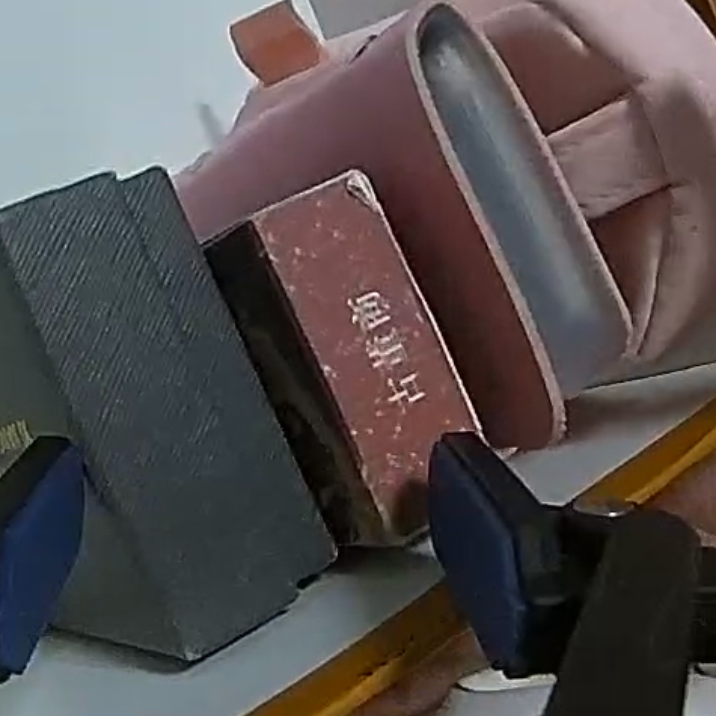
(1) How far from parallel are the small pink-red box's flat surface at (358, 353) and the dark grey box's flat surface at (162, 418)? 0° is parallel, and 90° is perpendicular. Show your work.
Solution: Normal (right, down, forward): [0.46, -0.17, -0.87]
Other normal: [0.50, -0.18, -0.85]
Result: 3 deg.
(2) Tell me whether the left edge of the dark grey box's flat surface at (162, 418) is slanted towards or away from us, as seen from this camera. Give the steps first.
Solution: Normal (right, down, forward): [0.50, -0.18, -0.85]
Result: Towards us.
